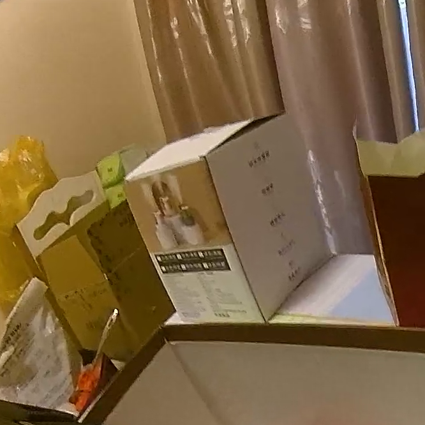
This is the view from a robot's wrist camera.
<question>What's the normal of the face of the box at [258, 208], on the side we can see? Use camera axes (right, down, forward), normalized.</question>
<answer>(0.67, -0.07, -0.74)</answer>
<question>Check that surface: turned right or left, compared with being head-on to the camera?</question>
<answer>Right.</answer>
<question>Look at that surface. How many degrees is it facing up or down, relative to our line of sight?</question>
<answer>Up by 5°.</answer>
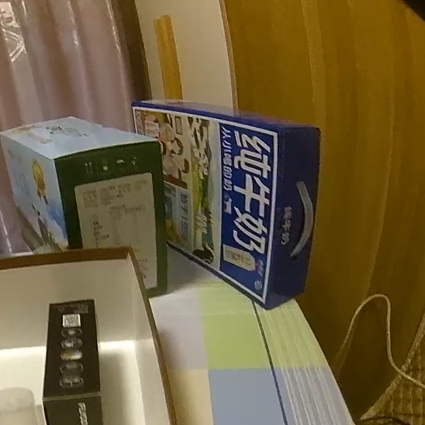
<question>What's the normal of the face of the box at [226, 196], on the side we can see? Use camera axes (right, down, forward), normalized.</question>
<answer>(-0.72, 0.20, -0.66)</answer>
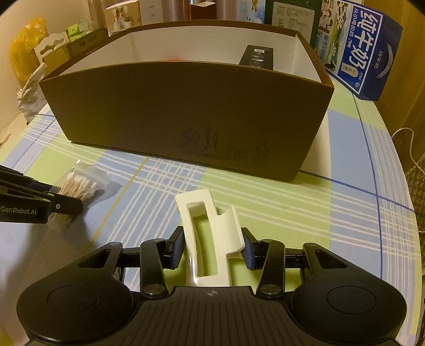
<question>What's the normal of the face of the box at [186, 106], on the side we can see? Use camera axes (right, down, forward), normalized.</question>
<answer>(-0.26, 0.76, -0.59)</answer>
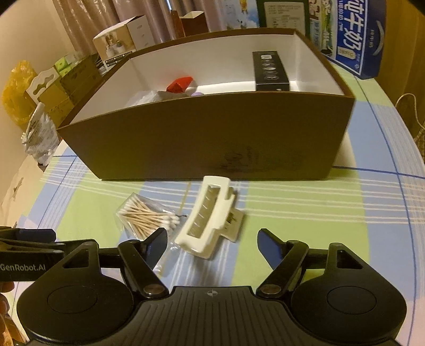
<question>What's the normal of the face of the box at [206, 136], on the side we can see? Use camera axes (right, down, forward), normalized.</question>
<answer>(-0.13, 0.81, -0.58)</answer>
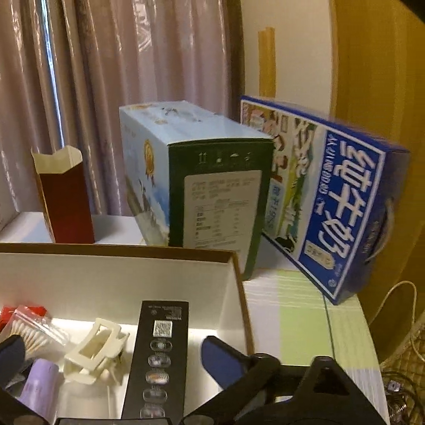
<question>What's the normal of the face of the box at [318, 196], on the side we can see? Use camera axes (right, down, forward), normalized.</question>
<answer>(-0.85, 0.19, -0.49)</answer>
